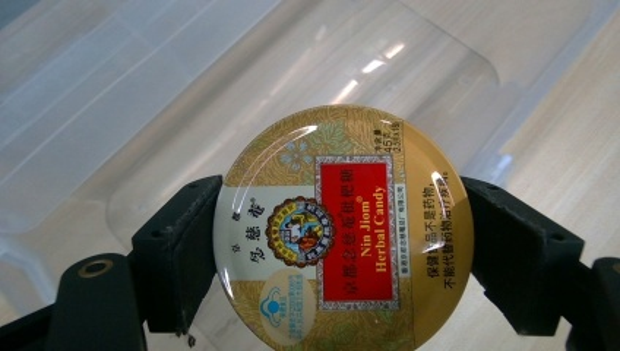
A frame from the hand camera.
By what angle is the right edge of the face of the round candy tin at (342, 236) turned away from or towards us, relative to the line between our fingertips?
1 deg towards us
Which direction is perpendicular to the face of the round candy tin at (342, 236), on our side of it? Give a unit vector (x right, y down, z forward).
(-0.01, -0.10, -0.99)
